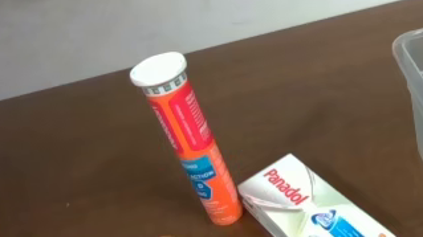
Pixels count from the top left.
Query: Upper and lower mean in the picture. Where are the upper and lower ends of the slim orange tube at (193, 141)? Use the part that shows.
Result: (150, 57) and (234, 222)
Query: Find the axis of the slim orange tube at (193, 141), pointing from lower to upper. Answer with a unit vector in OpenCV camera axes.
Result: [-0.33, -0.76, -0.55]
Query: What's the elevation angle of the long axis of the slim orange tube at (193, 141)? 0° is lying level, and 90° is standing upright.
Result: 87°
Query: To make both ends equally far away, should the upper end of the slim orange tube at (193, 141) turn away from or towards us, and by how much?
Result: turn it 37° away from us
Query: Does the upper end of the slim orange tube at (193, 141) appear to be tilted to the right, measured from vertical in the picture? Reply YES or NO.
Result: NO
